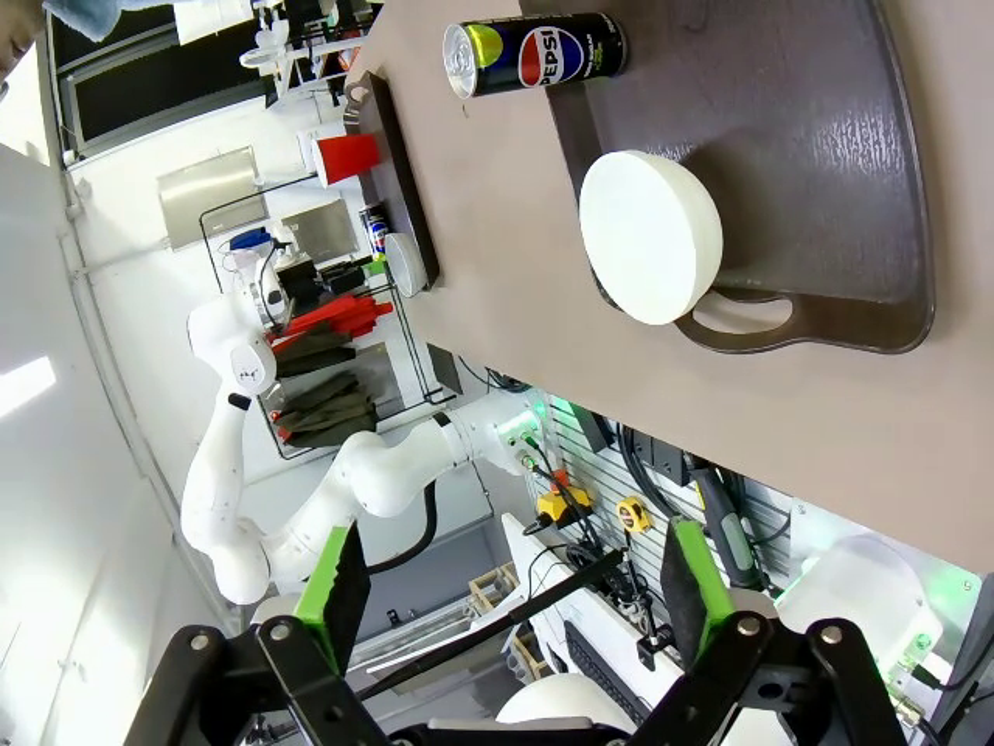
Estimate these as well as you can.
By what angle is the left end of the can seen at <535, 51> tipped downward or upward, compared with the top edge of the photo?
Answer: 6 degrees downward.
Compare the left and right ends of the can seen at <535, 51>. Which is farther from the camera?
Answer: The right end.
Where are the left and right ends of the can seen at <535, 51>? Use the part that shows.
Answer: <445, 64> and <625, 43>
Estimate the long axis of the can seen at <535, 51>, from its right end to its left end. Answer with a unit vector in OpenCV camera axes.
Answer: x=-0.93, y=0.31, z=-0.23
